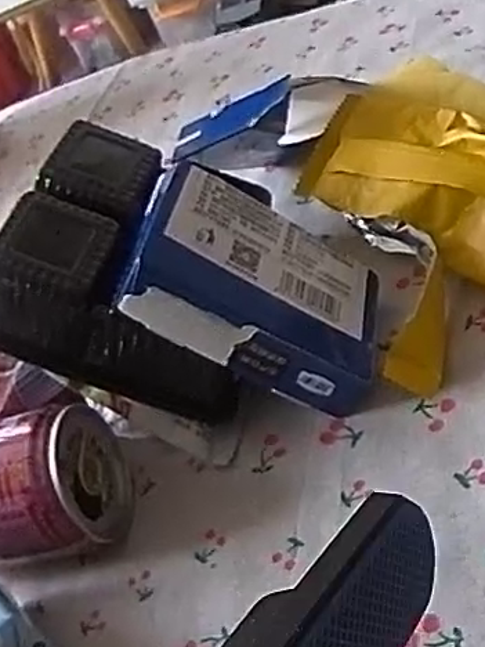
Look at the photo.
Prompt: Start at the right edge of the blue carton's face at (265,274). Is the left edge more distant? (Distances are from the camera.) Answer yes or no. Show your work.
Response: Normal (right, down, forward): [0.42, -0.58, -0.70]
Result: No.

